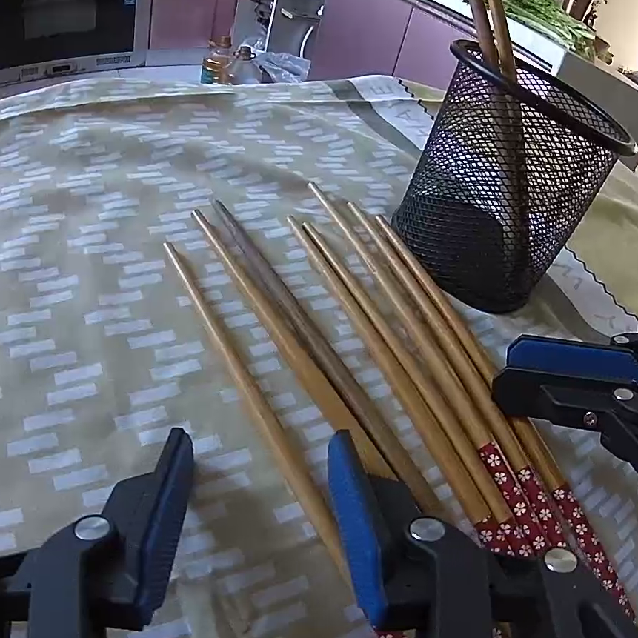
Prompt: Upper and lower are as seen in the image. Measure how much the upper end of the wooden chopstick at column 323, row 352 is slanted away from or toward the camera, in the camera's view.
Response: 28 degrees away from the camera.

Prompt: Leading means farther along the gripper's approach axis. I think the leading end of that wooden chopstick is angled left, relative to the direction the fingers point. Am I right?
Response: Yes.

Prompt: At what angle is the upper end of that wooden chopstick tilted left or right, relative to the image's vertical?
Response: 36 degrees left.

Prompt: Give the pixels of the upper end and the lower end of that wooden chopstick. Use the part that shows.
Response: column 213, row 202 and column 429, row 504

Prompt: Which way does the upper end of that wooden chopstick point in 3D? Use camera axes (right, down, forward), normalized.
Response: [-0.54, -0.71, 0.45]

